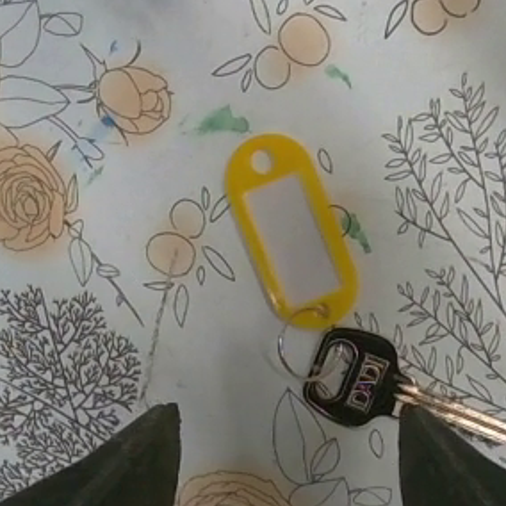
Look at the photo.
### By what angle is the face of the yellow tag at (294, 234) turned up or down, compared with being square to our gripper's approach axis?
40° up.

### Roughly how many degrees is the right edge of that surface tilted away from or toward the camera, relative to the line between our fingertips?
7° toward.

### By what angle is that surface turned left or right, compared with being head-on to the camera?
7° left.

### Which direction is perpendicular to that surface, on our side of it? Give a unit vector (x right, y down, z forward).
(-0.19, 0.06, -0.98)

